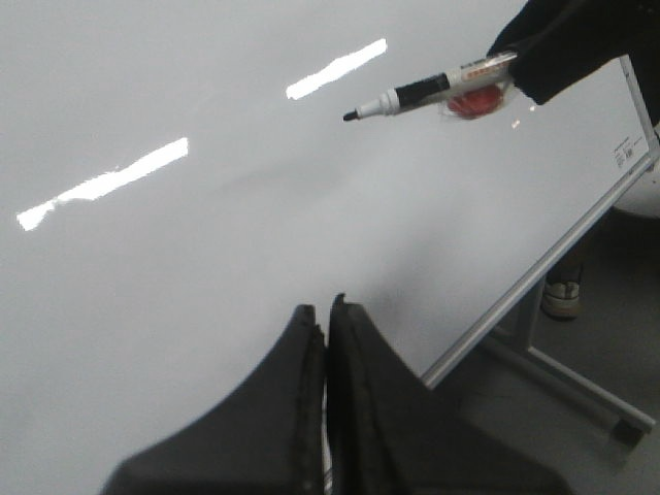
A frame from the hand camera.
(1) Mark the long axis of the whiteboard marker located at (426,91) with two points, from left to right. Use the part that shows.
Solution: (343,118) and (517,61)
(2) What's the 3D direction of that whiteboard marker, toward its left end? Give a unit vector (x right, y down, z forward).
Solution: x=-0.95, y=0.29, z=0.08
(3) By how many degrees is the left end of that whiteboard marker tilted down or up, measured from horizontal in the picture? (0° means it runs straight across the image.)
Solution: 18 degrees down
